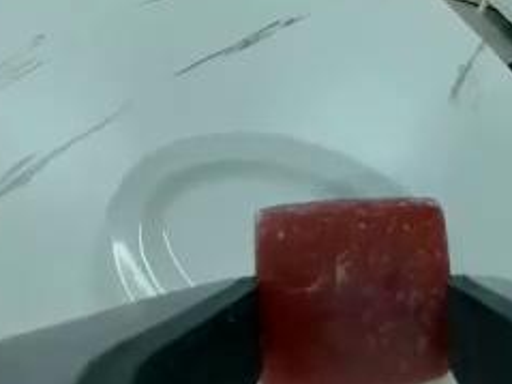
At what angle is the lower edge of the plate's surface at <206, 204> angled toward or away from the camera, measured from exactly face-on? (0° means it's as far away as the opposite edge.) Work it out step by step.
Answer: Normal (right, down, forward): [0.06, -0.54, -0.84]
Result: toward the camera by 30 degrees
